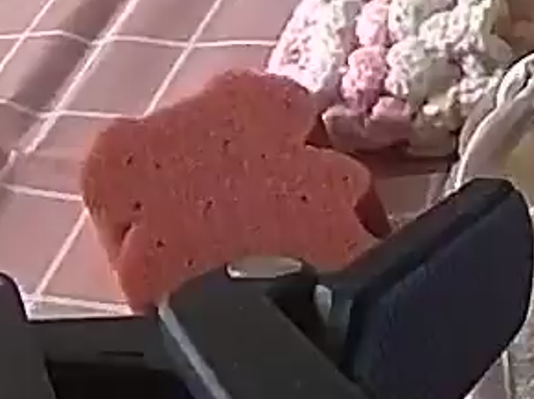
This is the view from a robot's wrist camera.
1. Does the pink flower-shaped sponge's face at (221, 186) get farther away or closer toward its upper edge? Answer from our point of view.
farther away
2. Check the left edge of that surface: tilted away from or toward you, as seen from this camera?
away
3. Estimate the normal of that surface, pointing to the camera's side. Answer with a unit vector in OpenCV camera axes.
[-0.30, -0.76, -0.58]
